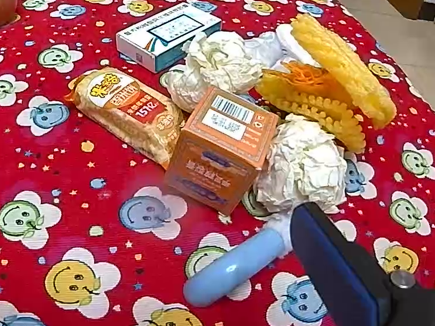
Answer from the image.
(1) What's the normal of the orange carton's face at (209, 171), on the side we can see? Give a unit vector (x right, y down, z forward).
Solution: (-0.34, 0.66, -0.67)
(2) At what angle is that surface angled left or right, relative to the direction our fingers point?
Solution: 32° left
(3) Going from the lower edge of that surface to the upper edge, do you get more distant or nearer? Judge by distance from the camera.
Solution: Nearer
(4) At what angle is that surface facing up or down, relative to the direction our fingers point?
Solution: 23° down
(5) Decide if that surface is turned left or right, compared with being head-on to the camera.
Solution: Left
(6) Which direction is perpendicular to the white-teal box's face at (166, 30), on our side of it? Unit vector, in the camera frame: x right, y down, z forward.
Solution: (0.15, -0.60, -0.79)
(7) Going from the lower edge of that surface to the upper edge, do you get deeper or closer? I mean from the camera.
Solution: Deeper
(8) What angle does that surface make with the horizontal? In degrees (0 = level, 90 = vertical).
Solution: 2°
